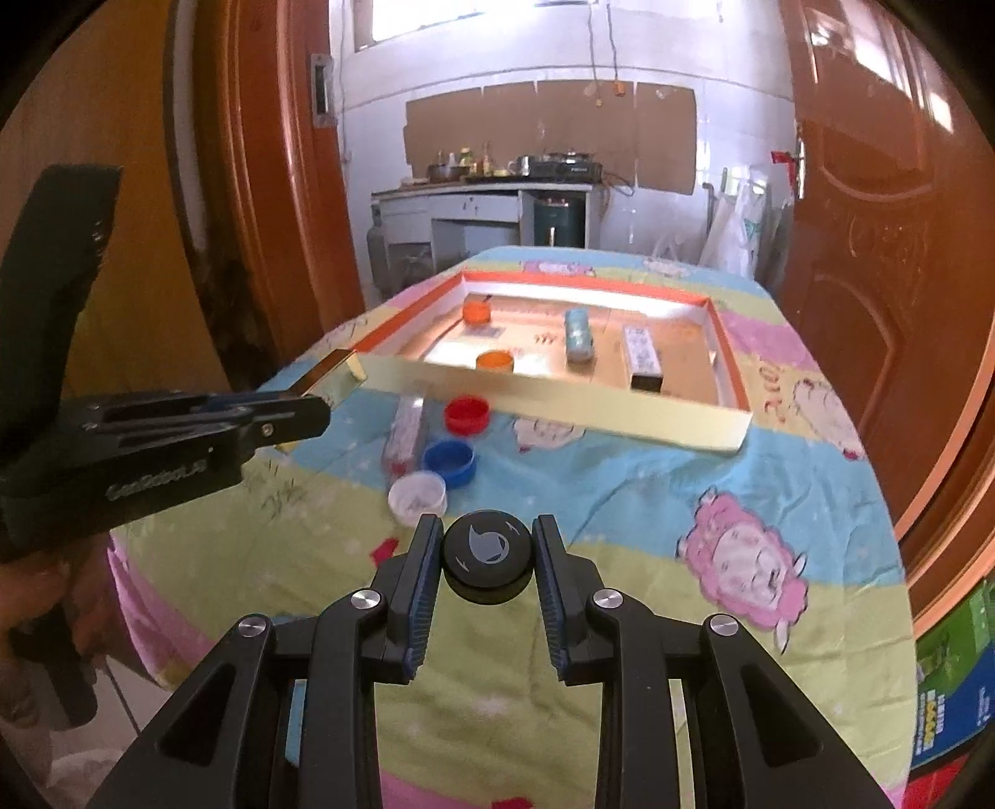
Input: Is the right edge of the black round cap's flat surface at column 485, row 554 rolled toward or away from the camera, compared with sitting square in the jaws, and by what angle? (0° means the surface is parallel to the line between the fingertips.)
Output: 0 degrees
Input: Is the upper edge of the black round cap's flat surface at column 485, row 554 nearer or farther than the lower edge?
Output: farther
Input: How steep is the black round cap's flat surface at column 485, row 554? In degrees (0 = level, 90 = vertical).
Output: 14 degrees
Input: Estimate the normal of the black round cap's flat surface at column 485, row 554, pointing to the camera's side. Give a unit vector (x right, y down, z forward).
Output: [0.02, -0.66, -0.75]
